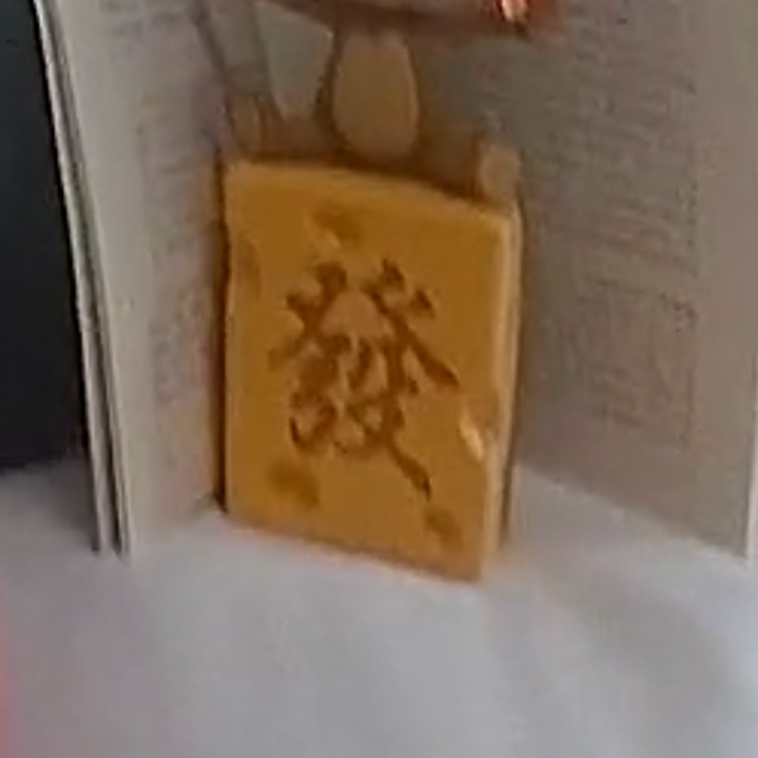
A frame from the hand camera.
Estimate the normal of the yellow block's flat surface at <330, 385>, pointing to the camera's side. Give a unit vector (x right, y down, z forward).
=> [-0.20, 0.22, -0.95]
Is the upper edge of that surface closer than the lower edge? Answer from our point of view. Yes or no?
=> Yes.
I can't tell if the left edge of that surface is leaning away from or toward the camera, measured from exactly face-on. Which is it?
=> Away from the camera.
